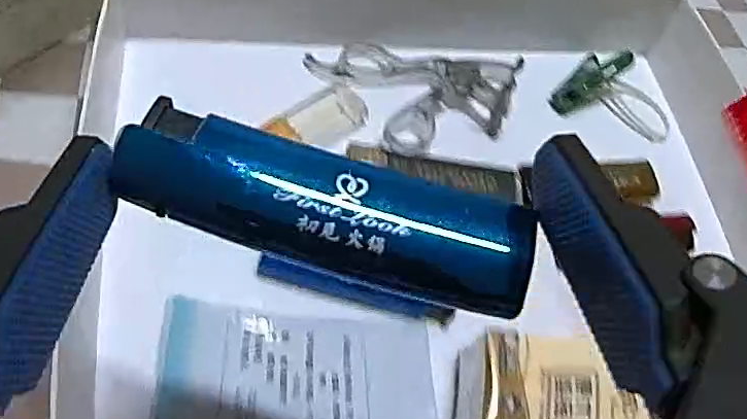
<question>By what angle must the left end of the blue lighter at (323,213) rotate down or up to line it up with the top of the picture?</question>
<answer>turn it 17° down</answer>
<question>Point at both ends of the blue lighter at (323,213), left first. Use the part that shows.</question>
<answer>(116,139) and (534,269)</answer>
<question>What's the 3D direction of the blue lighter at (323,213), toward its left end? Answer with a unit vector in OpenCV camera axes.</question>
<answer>(-0.96, -0.29, -0.02)</answer>
